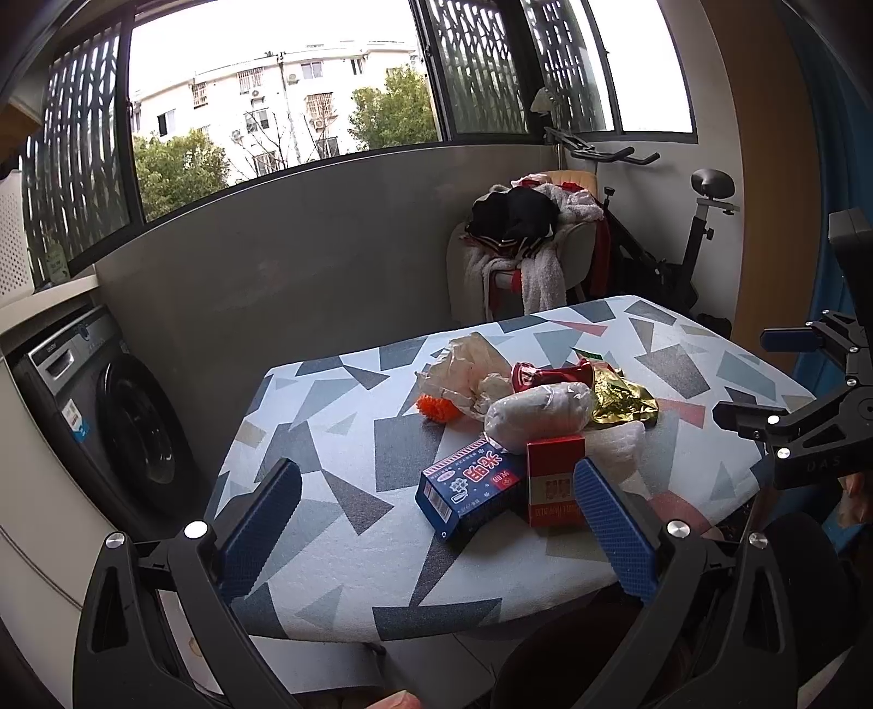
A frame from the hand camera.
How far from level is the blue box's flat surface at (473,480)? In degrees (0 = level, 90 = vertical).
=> 1°
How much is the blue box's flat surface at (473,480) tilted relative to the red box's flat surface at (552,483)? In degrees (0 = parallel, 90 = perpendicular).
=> 60°
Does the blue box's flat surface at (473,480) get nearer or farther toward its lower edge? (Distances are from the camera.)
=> Nearer
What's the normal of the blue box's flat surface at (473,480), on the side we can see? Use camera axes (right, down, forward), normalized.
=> (-0.17, -0.87, -0.47)
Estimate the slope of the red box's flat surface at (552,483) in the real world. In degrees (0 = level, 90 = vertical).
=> 59°
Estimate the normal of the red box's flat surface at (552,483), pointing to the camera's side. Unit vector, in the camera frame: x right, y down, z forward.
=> (-0.17, -0.01, -0.98)
